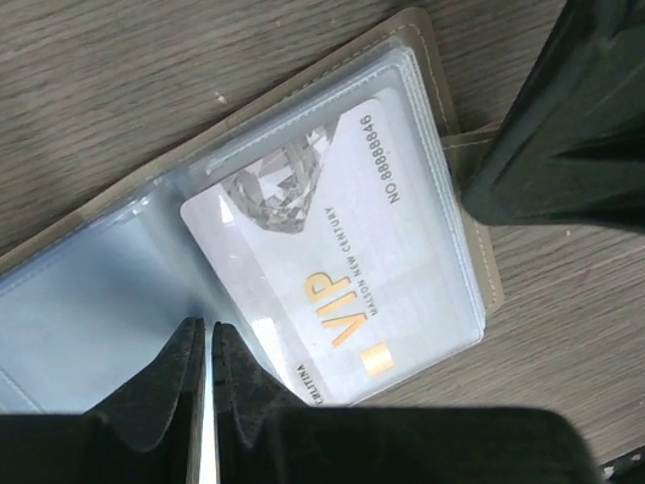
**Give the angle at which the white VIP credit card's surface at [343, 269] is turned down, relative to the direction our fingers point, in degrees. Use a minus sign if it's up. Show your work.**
Normal (right, down, forward): [0.36, 0.41, -0.84]
Fingers: [-0.13, -0.73, 0.67]
Result: -22

